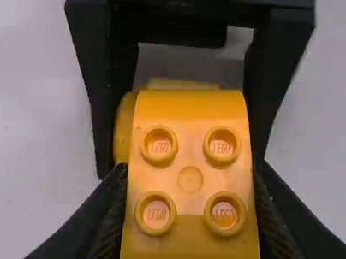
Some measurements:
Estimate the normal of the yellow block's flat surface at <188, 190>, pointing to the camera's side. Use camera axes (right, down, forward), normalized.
x=-0.04, y=-0.30, z=-0.95
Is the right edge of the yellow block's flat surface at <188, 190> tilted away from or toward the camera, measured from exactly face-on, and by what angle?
0°.
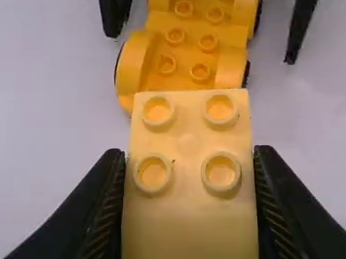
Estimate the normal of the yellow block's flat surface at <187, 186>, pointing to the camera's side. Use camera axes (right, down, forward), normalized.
x=-0.10, y=-0.34, z=-0.93
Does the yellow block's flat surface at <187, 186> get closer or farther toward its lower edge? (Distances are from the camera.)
Closer.
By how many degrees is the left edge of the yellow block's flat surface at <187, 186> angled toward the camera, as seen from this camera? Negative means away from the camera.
-4
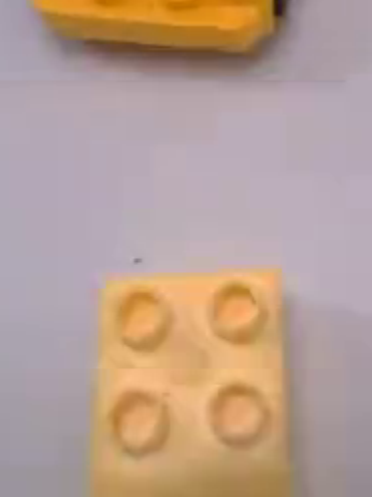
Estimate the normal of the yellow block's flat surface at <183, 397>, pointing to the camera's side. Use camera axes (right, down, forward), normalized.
x=-0.08, y=-0.39, z=-0.92
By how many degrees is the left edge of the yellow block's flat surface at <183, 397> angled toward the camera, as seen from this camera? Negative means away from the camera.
-5
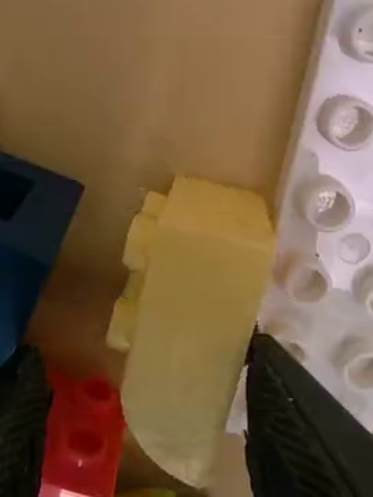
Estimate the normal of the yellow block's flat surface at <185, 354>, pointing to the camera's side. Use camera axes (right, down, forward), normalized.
x=-0.01, y=0.36, z=-0.93
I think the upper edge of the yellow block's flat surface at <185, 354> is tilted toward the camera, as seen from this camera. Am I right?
Yes.
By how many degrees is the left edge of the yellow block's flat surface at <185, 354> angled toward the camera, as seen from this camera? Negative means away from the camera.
-1
